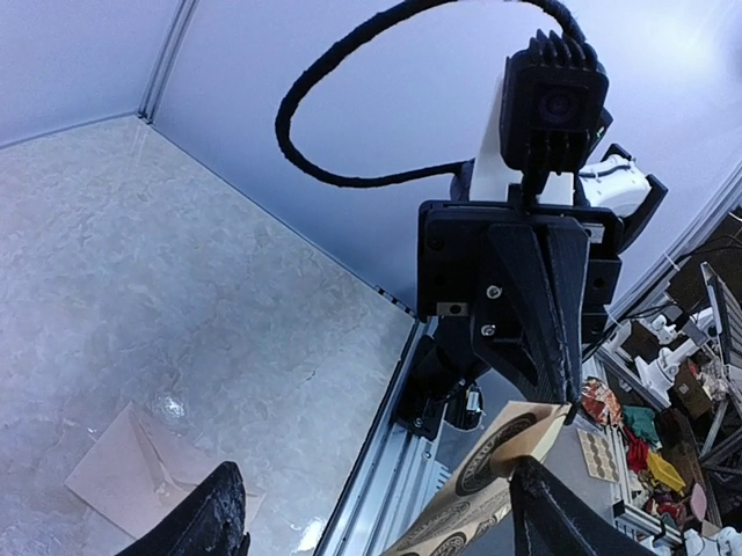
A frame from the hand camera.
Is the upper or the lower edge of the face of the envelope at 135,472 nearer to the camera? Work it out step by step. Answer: Normal (right, down, forward): [0.50, -0.69, -0.53]
Result: The lower edge.
